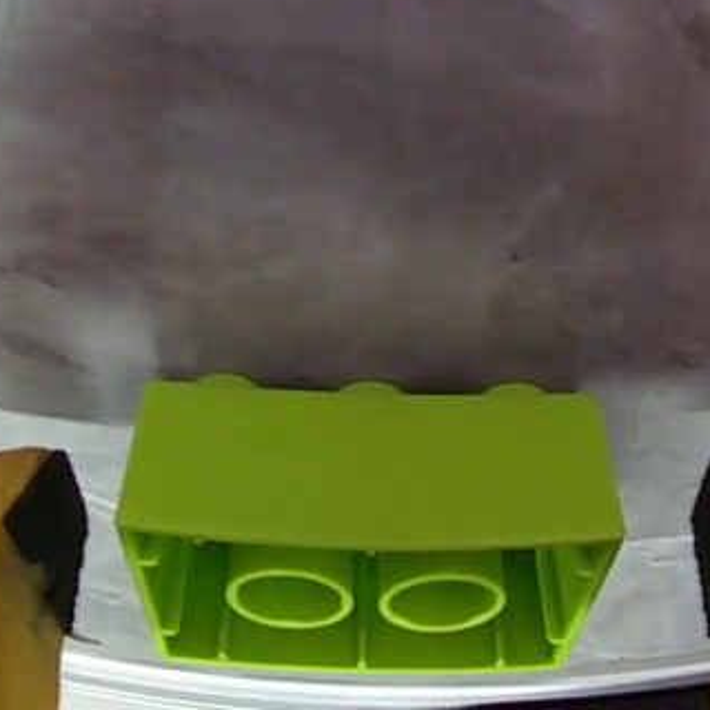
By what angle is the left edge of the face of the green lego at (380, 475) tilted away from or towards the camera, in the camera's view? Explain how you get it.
Normal (right, down, forward): x=0.03, y=-0.65, z=-0.76
Result: towards by 3 deg
